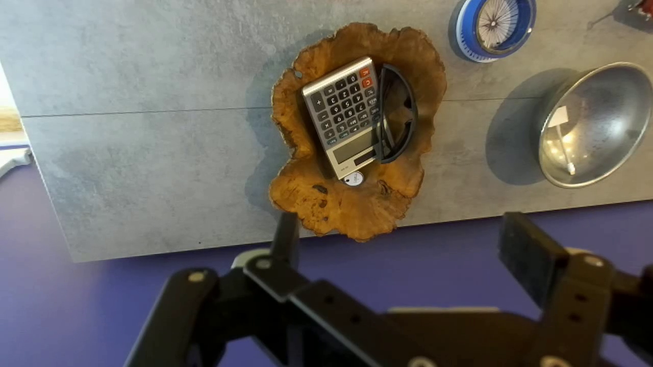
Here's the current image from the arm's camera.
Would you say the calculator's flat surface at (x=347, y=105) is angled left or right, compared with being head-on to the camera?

right

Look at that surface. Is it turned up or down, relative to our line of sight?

down

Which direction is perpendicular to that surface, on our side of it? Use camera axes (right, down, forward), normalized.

[0.39, 0.45, -0.80]

